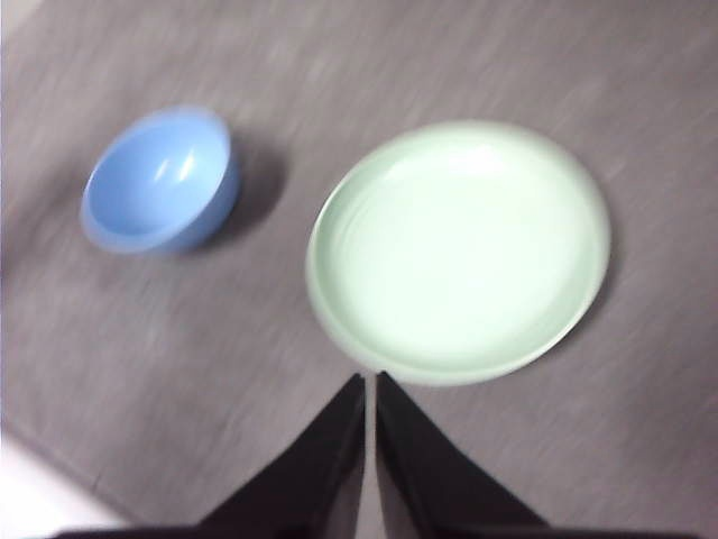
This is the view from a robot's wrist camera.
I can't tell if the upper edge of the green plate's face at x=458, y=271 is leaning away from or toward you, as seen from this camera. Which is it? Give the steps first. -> Normal (right, down, forward): (-0.29, -0.43, -0.85)
Result: away
